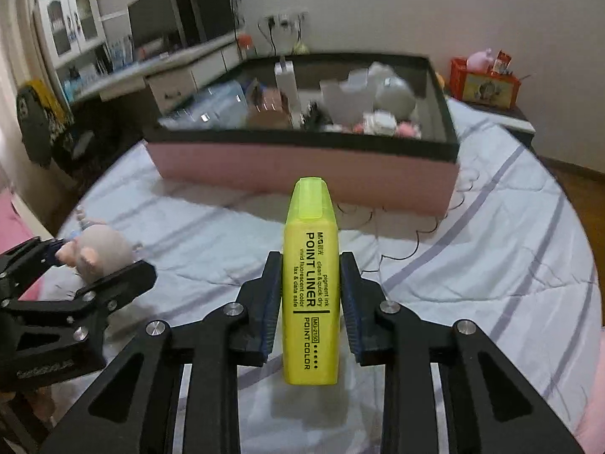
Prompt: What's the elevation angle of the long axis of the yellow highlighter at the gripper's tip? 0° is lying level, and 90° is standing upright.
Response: 15°

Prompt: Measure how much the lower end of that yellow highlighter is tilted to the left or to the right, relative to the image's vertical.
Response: Left by 1°

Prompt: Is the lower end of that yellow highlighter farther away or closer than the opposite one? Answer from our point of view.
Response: Closer

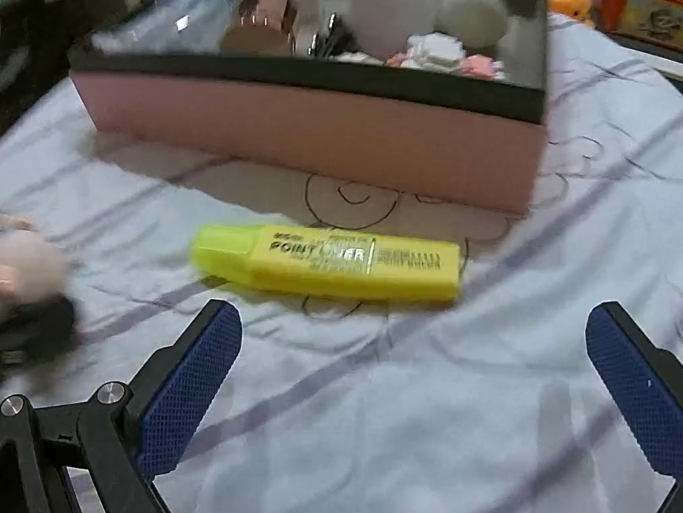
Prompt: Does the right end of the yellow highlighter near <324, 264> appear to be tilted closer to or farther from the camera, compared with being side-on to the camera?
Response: Closer

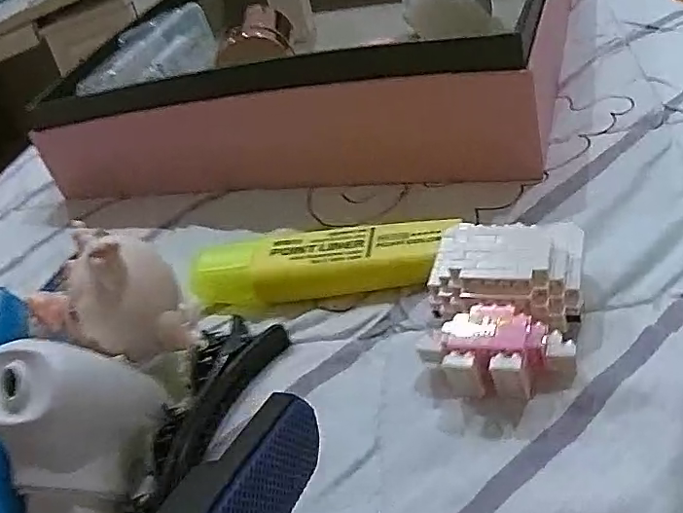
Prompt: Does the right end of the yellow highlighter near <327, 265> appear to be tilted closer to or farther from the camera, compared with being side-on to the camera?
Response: Closer

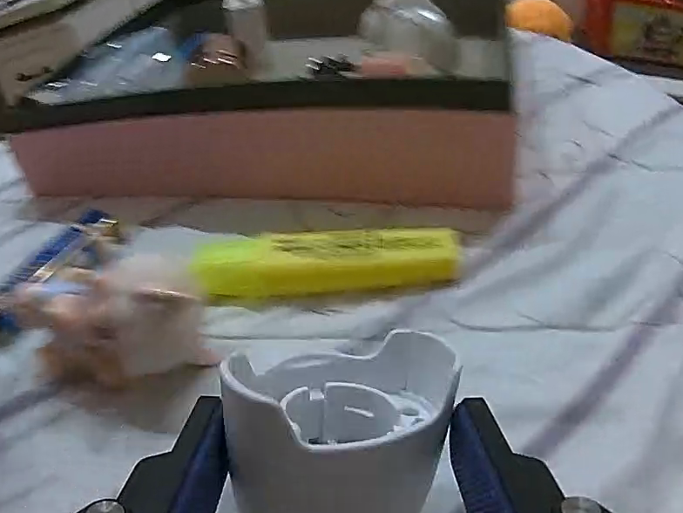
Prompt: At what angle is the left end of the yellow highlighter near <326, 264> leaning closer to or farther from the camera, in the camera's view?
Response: Farther by 9°

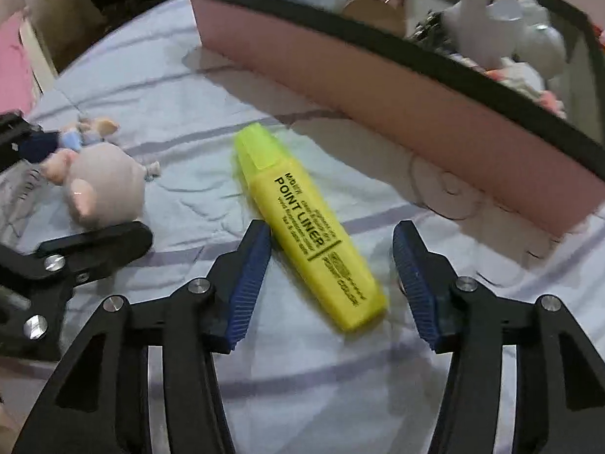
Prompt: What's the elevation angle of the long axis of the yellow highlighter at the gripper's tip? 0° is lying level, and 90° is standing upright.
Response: 4°

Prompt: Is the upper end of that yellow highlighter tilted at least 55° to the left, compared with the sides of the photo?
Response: No

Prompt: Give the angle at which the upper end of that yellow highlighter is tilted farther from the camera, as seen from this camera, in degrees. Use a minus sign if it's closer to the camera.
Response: 19

